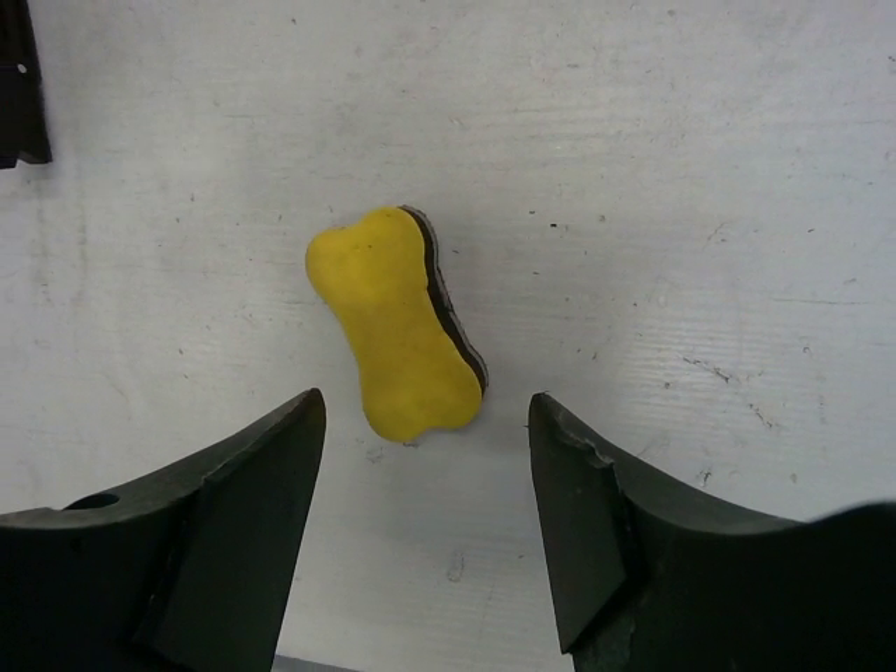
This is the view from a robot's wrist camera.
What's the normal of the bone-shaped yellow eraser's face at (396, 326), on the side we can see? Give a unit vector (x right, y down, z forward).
x=-0.21, y=0.22, z=-0.95

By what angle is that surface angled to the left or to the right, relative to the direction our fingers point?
left by 15°

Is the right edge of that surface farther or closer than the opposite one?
closer

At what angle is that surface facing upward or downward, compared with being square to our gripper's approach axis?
up by 37°

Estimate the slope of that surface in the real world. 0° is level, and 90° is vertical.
0°

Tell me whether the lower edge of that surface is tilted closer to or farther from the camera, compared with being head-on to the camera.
farther

